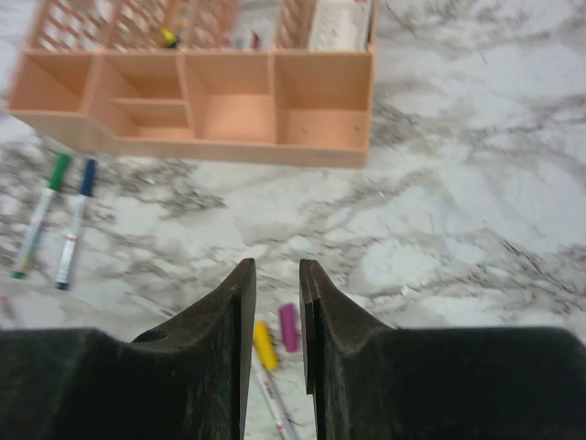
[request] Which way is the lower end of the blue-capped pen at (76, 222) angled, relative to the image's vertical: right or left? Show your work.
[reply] Ends: lower (58, 289); upper (93, 159)
Result: left
